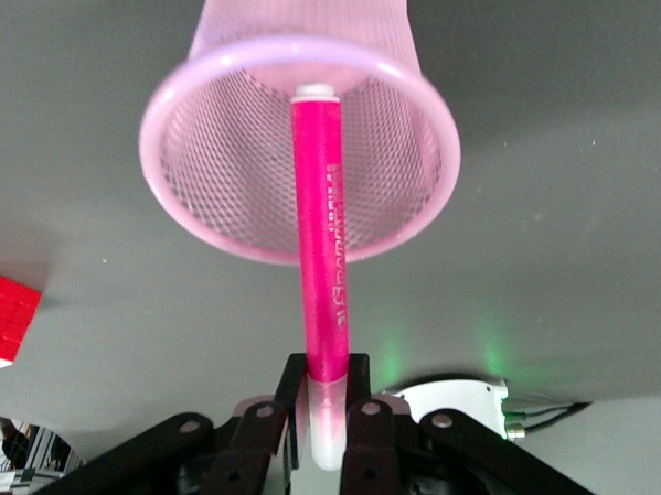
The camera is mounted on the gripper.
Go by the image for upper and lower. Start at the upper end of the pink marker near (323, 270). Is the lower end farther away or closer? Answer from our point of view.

Farther away

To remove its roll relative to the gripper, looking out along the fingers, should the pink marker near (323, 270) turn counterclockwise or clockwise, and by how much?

0 deg

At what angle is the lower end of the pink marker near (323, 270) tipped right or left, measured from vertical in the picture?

2 deg right

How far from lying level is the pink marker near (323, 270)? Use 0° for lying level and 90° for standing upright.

39 deg

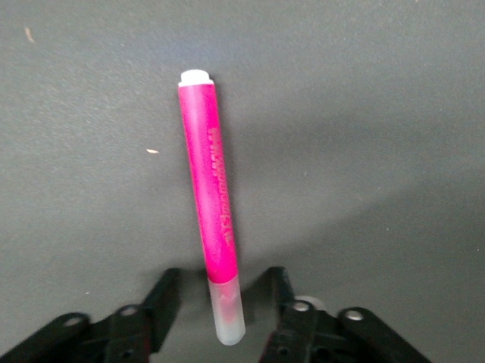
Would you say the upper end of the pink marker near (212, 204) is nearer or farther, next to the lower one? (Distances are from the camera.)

Nearer

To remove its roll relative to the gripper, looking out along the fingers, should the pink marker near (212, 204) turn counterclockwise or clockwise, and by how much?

Turn it 6 deg clockwise

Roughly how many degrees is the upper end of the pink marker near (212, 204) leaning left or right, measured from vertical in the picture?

9 deg left

